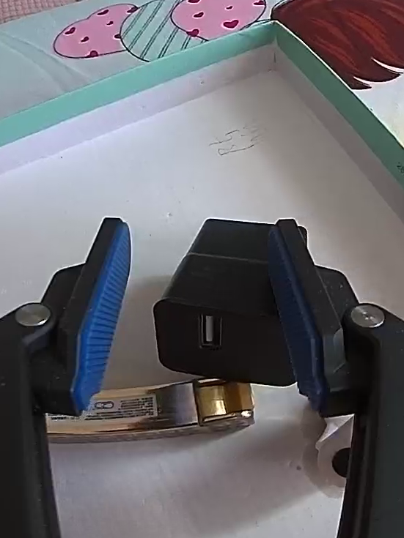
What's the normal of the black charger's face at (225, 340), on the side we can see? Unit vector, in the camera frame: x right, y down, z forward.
x=-0.28, y=0.54, z=-0.79
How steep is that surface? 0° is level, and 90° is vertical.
58 degrees
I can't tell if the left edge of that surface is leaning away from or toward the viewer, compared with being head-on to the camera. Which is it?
Away
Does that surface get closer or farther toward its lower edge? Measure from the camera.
Farther
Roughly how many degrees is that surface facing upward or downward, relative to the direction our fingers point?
0 degrees
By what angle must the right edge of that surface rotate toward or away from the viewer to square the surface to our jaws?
Turn it 17 degrees away from the viewer
